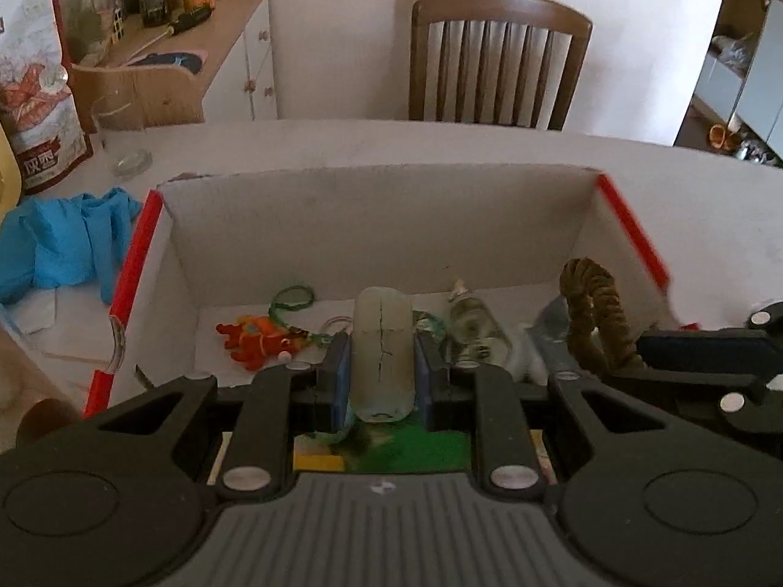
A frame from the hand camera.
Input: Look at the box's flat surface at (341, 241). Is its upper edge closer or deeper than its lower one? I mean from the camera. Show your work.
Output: Normal (right, down, forward): x=0.14, y=0.72, z=-0.68
Result: closer
